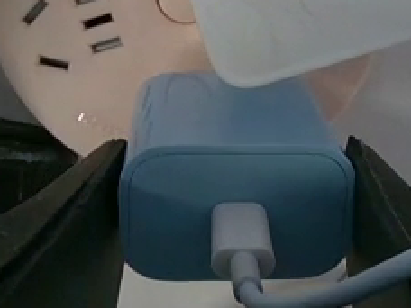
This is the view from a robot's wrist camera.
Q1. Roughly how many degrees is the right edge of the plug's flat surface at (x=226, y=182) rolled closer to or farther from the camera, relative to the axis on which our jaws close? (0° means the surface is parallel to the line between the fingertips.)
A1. 6 degrees farther from the camera

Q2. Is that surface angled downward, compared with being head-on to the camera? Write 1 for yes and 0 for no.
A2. 1

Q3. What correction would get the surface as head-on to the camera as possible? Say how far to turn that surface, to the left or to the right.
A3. Turn it 3 degrees to the left

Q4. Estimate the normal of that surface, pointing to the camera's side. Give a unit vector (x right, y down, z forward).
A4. x=0.02, y=0.32, z=-0.95

